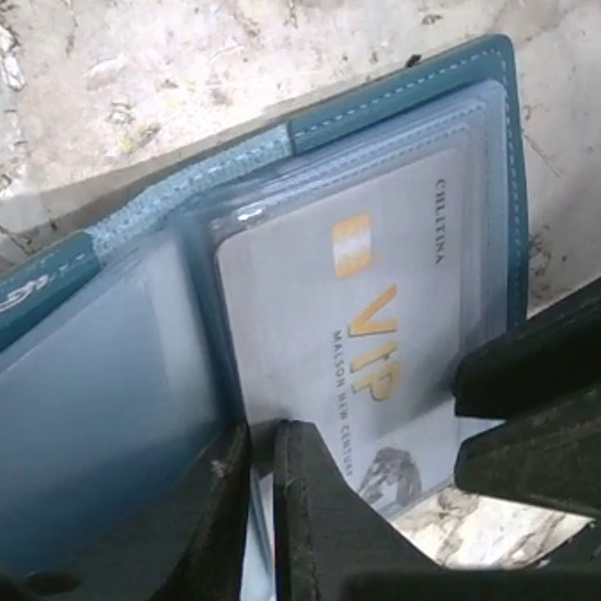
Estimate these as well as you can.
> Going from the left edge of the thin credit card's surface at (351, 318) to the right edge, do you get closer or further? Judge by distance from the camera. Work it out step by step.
Normal (right, down, forward): [0.56, 0.33, -0.76]
Result: Further.
